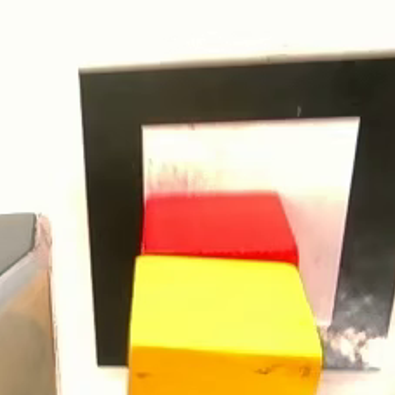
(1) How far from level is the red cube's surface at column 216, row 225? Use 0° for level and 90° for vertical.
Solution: 90 deg
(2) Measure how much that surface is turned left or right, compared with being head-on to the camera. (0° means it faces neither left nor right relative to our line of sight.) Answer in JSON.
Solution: {"direction": "right", "degrees": 4}
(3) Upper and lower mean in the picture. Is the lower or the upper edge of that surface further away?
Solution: the upper edge
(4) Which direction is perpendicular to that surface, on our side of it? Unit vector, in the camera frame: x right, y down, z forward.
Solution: (0.02, -0.92, -0.39)
